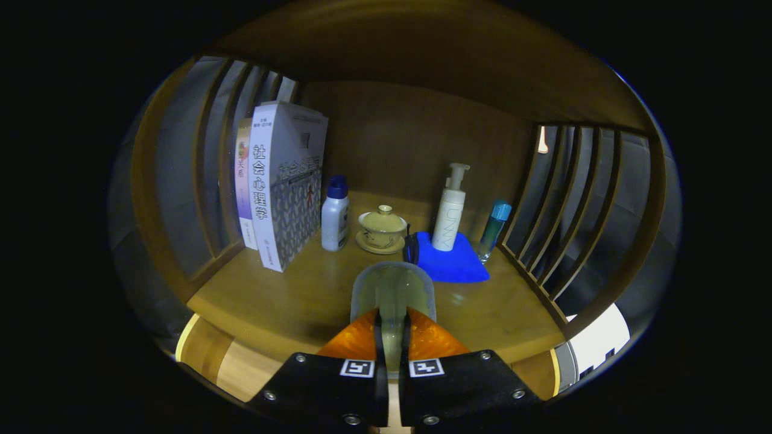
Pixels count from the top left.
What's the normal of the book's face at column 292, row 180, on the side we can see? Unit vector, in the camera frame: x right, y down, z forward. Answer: (0.99, 0.17, -0.02)
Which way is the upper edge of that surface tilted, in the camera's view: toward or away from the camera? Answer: Toward the camera
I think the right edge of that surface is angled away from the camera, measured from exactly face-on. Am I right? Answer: Yes
